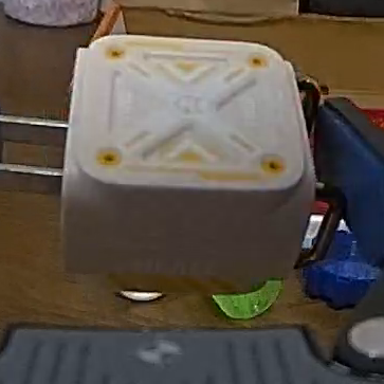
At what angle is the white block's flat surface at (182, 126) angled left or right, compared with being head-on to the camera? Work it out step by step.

Normal (right, down, forward): [0.08, -0.58, -0.81]
Result: 5 degrees right

